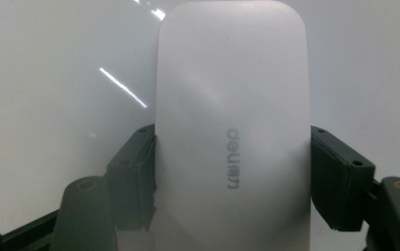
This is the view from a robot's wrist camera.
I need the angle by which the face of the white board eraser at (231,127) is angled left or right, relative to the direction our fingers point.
1° left
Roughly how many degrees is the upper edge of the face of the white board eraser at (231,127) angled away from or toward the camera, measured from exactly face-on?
3° away from the camera
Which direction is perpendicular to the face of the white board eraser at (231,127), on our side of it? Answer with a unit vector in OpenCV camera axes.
x=-0.05, y=-0.06, z=-1.00
